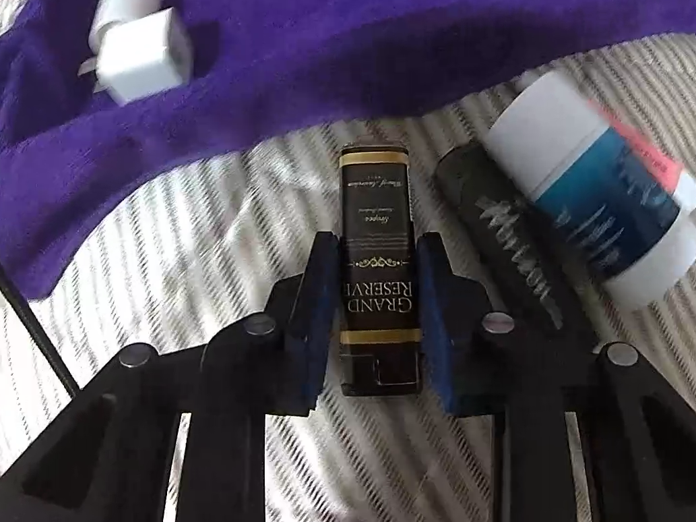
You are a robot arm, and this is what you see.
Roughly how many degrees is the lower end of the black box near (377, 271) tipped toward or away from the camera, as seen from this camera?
5 degrees toward the camera
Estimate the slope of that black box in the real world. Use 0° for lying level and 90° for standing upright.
4 degrees
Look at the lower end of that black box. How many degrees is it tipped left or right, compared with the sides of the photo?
4 degrees right
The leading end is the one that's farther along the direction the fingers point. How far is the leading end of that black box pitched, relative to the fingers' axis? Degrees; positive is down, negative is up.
-52
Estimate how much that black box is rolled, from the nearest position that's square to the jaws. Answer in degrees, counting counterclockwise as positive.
5
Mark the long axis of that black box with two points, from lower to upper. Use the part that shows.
(386, 396) and (368, 145)
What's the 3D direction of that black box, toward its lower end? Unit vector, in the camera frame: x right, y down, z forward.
[0.05, 0.99, -0.11]
